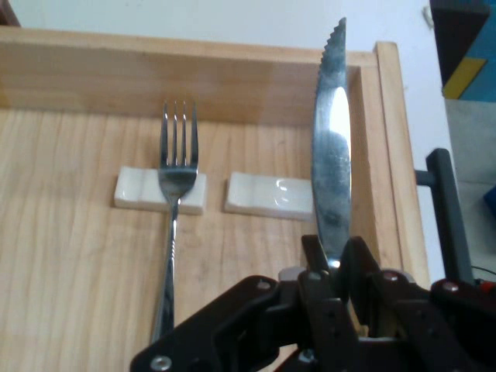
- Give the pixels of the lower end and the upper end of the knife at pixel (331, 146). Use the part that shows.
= (332, 267) and (332, 19)
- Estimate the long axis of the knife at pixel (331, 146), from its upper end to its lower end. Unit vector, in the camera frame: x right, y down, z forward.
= (-0.01, 1.00, -0.08)
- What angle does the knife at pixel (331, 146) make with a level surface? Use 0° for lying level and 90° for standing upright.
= 21 deg
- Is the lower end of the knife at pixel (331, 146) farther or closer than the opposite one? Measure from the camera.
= closer
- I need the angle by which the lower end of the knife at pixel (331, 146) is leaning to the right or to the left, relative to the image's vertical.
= 0 deg
